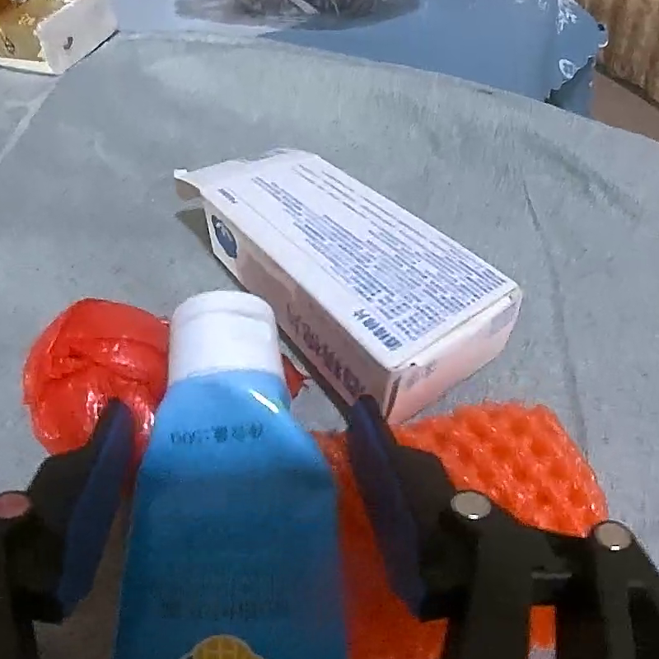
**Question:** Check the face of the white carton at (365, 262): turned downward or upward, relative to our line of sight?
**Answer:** Up.

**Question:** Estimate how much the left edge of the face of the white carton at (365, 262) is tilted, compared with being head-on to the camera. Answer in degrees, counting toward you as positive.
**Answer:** 4

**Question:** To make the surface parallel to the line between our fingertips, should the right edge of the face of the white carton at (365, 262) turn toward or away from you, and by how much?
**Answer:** Turn it 7 degrees away from me.

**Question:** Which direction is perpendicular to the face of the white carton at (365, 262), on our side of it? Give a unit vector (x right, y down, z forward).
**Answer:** (0.00, -0.63, -0.78)

